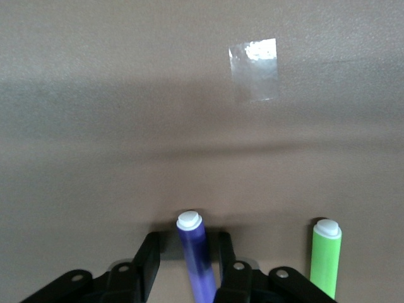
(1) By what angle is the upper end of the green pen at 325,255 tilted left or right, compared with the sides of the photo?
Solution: 5° right
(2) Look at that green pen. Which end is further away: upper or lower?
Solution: lower
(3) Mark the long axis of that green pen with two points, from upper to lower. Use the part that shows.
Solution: 329,219 and 321,295
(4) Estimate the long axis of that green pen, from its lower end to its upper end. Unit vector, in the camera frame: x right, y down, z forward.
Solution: (-0.08, -0.96, -0.28)
